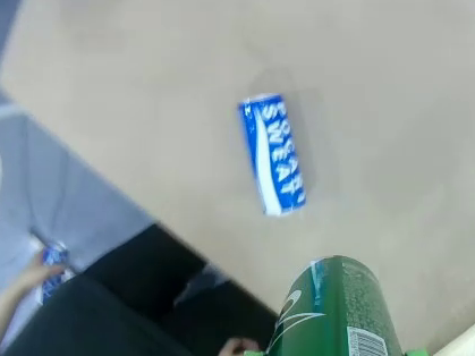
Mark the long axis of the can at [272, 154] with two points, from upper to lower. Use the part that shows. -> [260, 95] and [285, 213]
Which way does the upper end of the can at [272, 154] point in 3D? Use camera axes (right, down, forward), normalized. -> x=-0.23, y=-0.96, z=-0.14
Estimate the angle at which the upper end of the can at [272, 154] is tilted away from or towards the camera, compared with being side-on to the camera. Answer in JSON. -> {"direction": "towards", "degrees": 6}
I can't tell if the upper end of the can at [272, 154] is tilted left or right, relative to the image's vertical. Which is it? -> left
